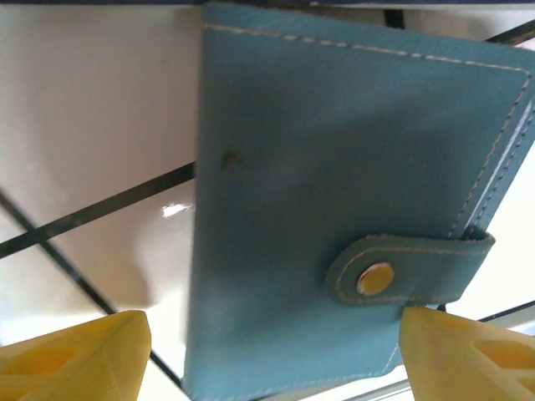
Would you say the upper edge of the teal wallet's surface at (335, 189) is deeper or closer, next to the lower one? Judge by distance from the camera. closer
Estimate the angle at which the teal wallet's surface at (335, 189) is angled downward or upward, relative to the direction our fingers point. 3 deg downward
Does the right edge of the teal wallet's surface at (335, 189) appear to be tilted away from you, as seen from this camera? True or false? true
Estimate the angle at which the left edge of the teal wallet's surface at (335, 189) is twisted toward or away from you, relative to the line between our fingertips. 11 deg toward me
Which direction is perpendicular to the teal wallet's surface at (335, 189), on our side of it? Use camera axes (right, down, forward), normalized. (0.19, 0.46, -0.87)
